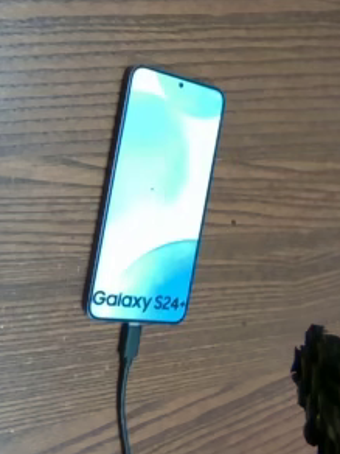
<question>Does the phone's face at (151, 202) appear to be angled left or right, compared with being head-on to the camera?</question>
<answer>Right.</answer>
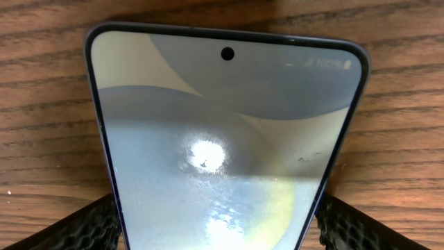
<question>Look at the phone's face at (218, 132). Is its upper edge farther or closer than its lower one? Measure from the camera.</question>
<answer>Closer.</answer>
